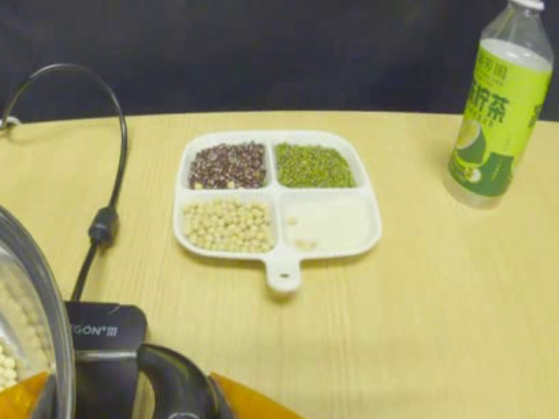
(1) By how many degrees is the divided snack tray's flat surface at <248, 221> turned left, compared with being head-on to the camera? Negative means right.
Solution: -1
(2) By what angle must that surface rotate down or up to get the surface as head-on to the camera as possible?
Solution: Turn it down by 43 degrees
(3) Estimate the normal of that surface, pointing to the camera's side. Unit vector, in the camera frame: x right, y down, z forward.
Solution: x=0.07, y=-0.70, z=-0.71
